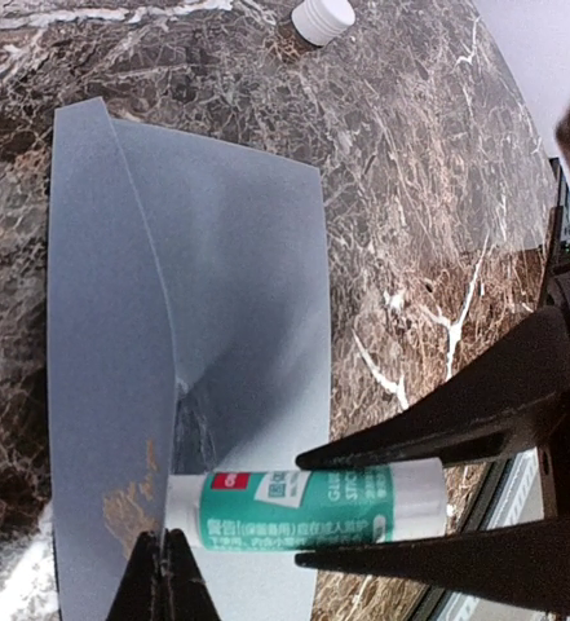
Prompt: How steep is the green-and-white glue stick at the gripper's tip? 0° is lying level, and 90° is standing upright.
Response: 49 deg

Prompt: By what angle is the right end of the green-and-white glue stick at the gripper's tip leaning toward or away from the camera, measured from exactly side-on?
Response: 6 deg toward

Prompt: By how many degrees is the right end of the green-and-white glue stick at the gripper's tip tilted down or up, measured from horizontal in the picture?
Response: 2 deg up

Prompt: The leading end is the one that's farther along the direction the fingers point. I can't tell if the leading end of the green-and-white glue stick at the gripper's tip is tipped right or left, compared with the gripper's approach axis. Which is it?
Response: left

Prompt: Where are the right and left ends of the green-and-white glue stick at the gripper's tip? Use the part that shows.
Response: (446, 499) and (166, 509)

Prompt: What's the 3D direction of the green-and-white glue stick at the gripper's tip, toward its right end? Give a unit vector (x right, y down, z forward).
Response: x=0.99, y=-0.12, z=-0.12

